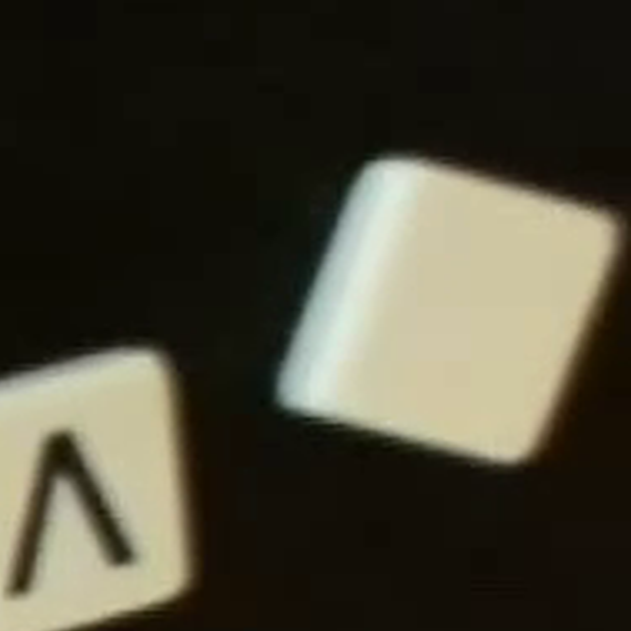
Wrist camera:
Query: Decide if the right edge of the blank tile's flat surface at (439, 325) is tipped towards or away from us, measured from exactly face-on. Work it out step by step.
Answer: Normal (right, down, forward): (0.65, 0.13, -0.75)
Result: Away.
